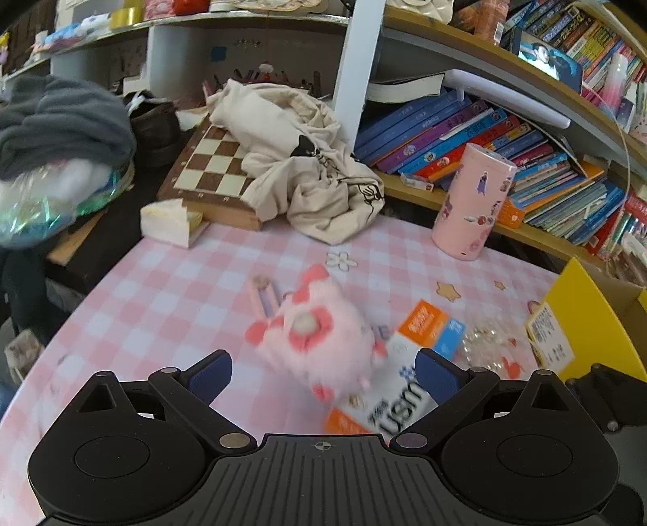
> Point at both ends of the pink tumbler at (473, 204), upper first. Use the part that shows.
(495, 152) and (448, 254)
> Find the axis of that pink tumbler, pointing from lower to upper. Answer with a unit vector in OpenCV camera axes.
(0.19, -0.78, -0.60)
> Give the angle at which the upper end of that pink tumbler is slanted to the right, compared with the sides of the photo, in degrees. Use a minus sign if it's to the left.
24
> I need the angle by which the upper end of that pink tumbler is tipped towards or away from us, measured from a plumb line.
1 degree away
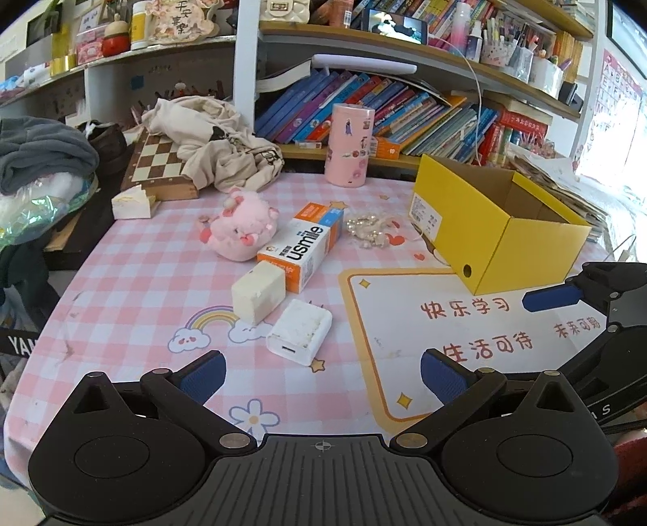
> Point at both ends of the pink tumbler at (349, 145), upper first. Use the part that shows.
(353, 104) and (344, 186)
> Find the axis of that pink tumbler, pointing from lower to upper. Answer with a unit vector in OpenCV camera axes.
(0.07, -0.81, -0.58)
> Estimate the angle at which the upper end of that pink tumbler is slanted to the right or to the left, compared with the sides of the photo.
6 degrees right
